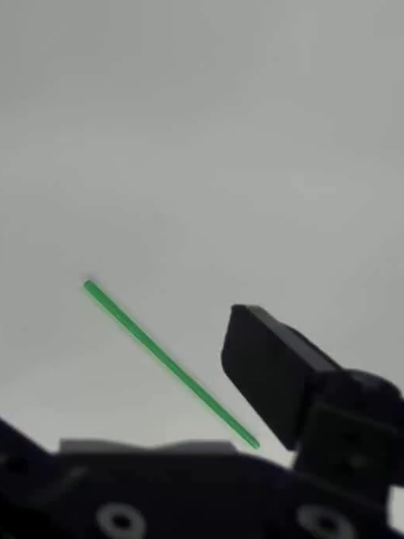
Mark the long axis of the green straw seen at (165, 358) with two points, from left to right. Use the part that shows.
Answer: (84, 282) and (258, 447)
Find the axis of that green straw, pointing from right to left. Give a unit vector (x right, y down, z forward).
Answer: x=-0.55, y=-0.63, z=-0.54
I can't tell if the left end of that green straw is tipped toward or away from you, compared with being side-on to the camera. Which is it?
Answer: toward me
